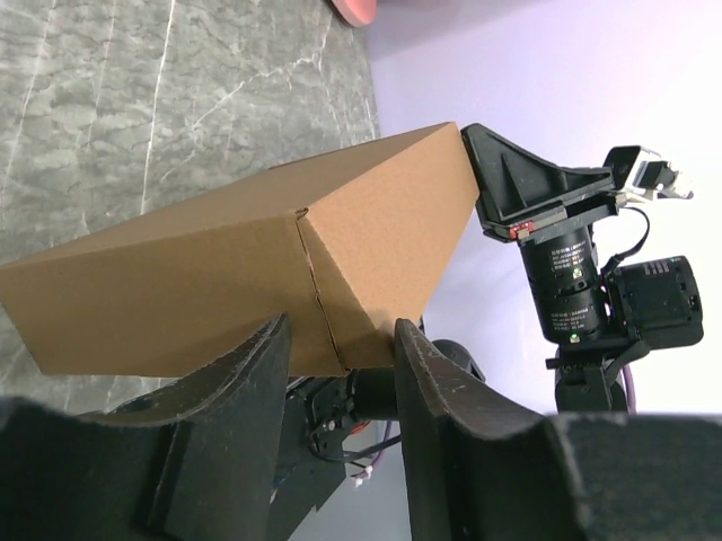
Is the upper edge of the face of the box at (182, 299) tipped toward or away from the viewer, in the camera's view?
toward
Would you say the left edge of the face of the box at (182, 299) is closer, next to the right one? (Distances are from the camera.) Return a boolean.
false
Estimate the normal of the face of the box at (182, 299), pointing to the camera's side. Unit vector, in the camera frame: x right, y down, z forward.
[-0.34, 0.42, -0.84]
